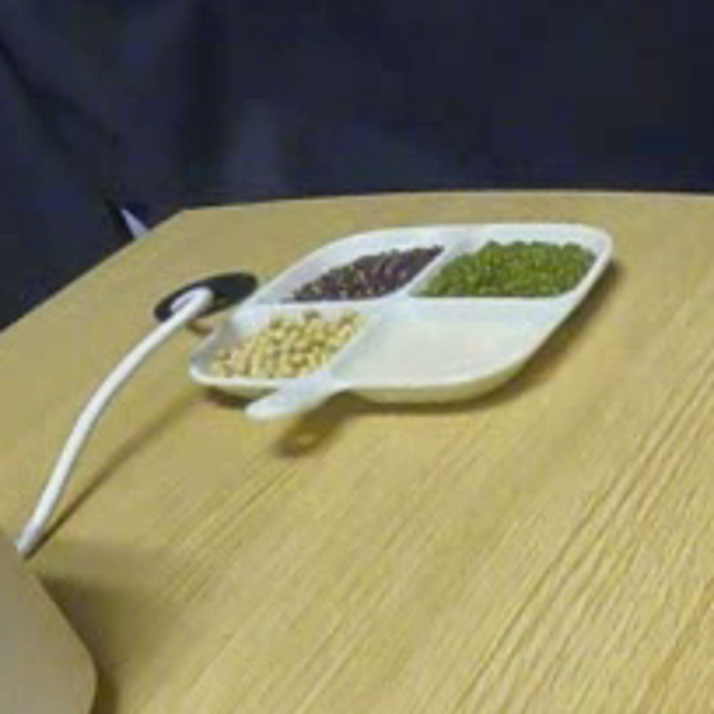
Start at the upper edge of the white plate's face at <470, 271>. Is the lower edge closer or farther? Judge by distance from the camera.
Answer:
Closer
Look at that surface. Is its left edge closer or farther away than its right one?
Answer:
Farther away
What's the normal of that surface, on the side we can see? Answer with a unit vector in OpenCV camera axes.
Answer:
(-0.32, -0.85, -0.43)
